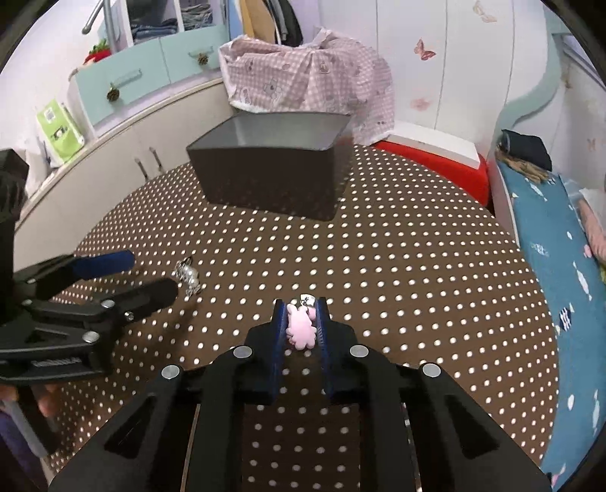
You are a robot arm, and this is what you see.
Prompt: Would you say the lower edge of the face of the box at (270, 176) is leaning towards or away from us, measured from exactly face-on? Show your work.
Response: Normal (right, down, forward): (-0.33, 0.73, -0.60)
Result: away

